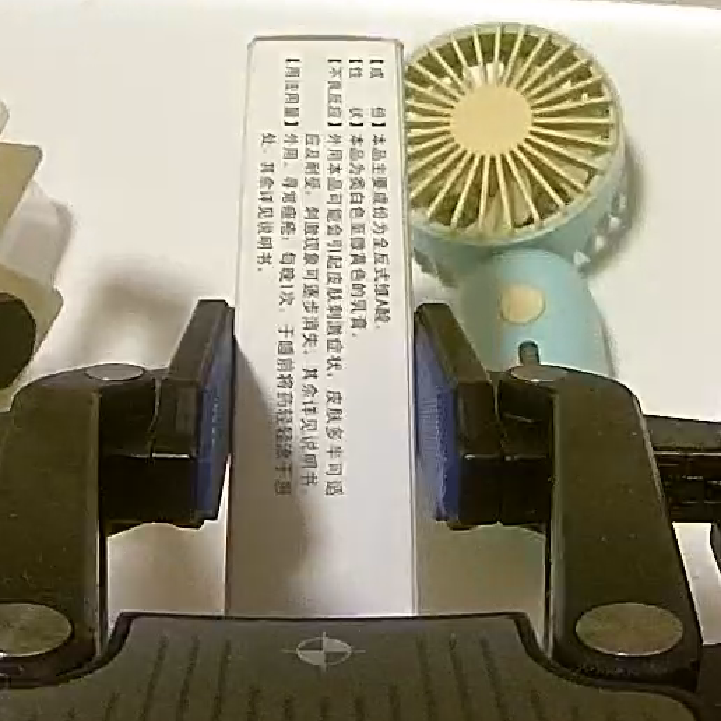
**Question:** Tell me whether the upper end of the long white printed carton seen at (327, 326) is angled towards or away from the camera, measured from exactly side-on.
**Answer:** away

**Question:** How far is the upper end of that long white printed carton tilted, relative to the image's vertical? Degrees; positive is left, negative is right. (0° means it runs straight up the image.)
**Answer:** 1

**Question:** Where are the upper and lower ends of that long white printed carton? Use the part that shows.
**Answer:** (324, 35) and (330, 615)

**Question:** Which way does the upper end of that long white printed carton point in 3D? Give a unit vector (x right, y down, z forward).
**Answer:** (-0.02, -0.93, 0.37)

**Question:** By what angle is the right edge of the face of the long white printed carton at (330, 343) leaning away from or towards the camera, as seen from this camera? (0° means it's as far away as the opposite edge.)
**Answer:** towards by 2 deg

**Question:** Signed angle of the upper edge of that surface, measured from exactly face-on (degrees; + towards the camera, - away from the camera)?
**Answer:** -22

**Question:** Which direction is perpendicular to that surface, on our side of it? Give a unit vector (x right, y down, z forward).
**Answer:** (-0.01, -0.36, -0.93)

